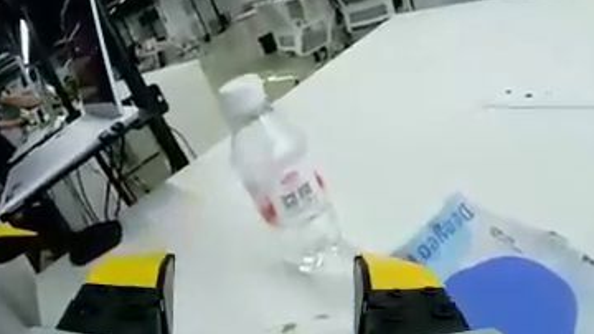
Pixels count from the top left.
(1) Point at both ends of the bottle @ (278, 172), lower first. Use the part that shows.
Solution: (323, 265) and (234, 78)
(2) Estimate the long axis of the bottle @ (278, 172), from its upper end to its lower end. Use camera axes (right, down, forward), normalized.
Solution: (0.39, 0.86, 0.34)
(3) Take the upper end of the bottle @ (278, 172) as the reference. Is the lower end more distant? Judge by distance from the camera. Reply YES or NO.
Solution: YES
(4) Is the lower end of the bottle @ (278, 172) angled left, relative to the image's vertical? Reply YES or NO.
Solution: NO
